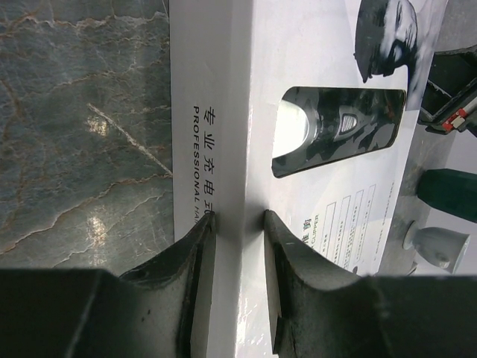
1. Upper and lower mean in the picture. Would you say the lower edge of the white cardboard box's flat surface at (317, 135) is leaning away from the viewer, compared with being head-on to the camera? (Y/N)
Y
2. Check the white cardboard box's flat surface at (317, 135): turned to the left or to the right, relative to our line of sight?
Right
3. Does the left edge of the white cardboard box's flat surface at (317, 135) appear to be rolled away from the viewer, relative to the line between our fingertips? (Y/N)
N
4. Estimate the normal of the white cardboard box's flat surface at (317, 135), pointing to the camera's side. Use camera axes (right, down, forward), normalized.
x=0.65, y=0.28, z=-0.70
